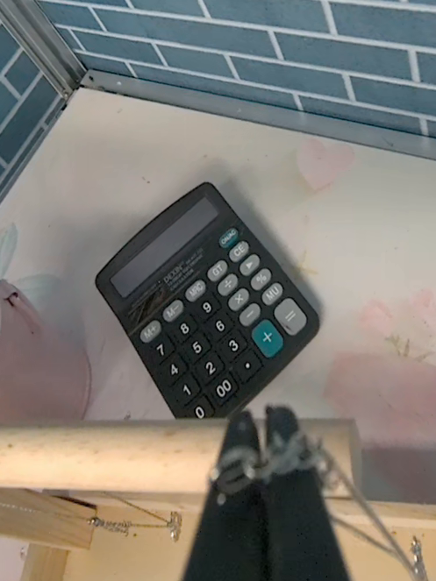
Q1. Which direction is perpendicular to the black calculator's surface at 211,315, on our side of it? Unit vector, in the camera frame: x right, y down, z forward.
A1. x=-0.26, y=-0.29, z=-0.92

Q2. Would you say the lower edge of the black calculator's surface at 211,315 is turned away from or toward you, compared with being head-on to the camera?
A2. Toward.

